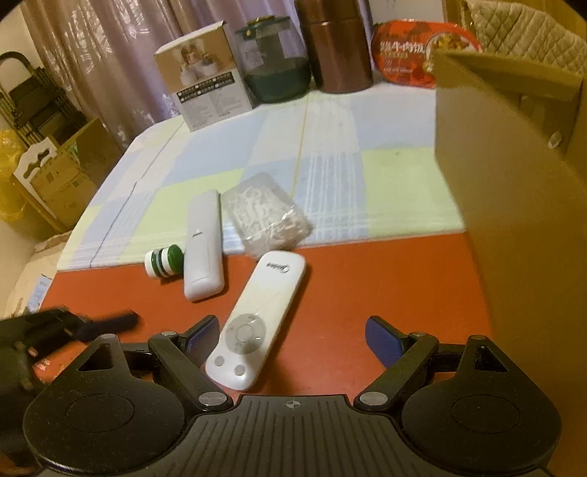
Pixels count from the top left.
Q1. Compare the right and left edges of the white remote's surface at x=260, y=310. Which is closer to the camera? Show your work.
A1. Normal (right, down, forward): x=-0.22, y=-0.63, z=-0.74
Result: The right edge

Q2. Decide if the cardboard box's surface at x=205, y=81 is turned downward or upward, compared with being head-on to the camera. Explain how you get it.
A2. Normal (right, down, forward): x=0.13, y=0.74, z=-0.66
Result: Downward

